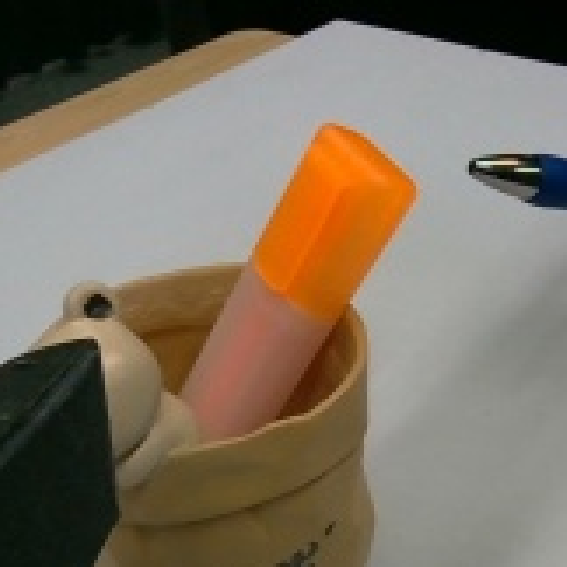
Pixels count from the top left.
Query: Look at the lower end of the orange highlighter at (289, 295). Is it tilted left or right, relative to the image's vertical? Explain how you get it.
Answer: Ends: lower (204, 439); upper (377, 145)
Result: left
